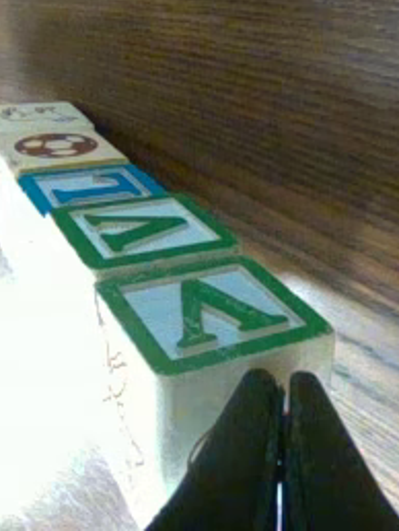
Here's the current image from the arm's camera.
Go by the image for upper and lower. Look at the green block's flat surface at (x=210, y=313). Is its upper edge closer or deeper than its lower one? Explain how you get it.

Normal (right, down, forward): x=0.05, y=-0.90, z=-0.43
Result: Deeper.

